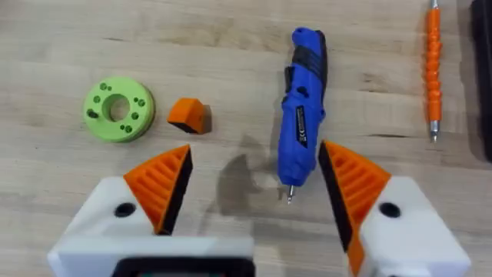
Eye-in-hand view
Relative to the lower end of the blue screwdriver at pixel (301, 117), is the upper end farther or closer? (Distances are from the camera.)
Farther
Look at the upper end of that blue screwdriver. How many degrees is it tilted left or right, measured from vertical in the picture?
Right by 7 degrees
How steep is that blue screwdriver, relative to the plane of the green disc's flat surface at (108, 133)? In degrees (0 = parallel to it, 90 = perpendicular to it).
3 degrees
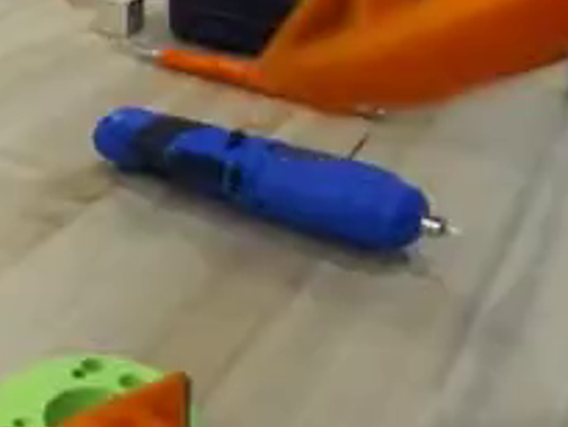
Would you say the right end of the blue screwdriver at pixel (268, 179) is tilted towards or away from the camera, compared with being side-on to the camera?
Towards the camera
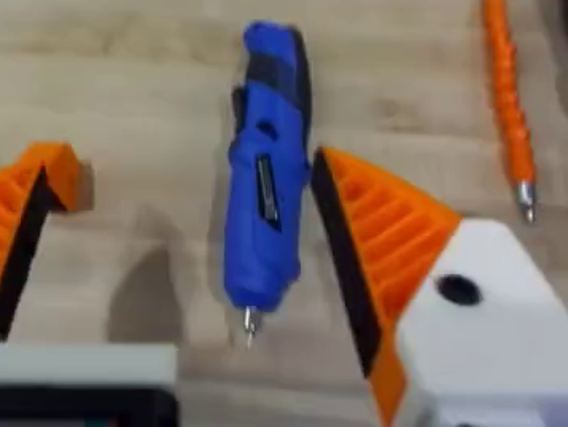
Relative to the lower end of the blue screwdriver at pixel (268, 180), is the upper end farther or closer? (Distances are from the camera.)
Farther
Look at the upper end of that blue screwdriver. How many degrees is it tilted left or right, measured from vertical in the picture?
Right by 5 degrees
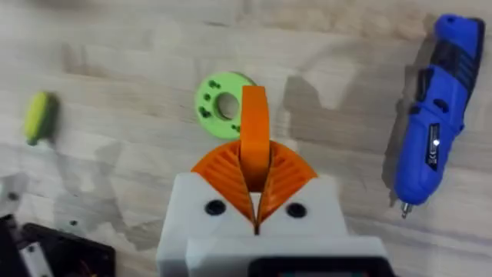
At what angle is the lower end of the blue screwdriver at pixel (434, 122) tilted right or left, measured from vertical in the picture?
Left by 18 degrees
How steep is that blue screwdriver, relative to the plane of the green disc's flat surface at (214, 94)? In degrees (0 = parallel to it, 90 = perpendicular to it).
4 degrees
